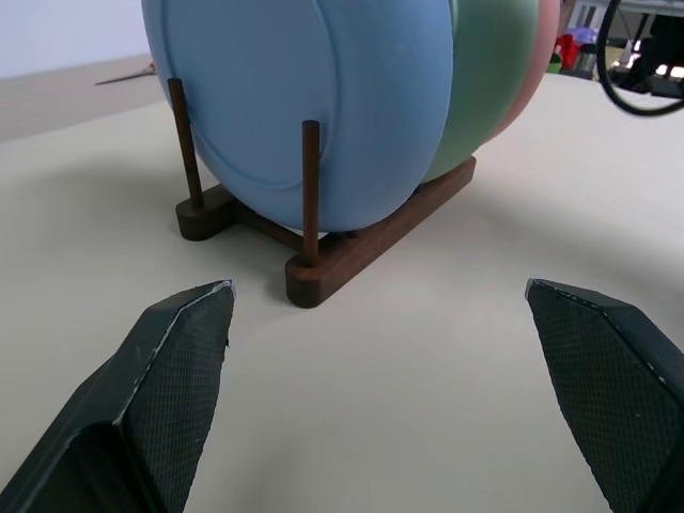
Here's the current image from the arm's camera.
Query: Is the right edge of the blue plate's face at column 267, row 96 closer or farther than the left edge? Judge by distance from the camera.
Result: closer
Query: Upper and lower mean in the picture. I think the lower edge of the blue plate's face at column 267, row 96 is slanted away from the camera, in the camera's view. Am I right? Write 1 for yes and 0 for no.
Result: 1
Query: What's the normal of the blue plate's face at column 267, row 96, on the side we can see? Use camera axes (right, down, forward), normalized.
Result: x=-0.64, y=0.47, z=-0.61
